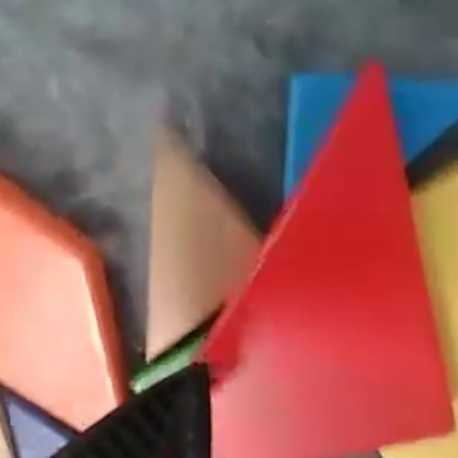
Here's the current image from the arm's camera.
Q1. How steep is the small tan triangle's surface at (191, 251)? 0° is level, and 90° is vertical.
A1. 8°

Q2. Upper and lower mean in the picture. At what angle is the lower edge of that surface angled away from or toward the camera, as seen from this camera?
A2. 18° away

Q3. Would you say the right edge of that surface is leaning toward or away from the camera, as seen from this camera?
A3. toward

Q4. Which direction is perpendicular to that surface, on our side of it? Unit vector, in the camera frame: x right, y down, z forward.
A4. [-0.25, 0.27, -0.93]

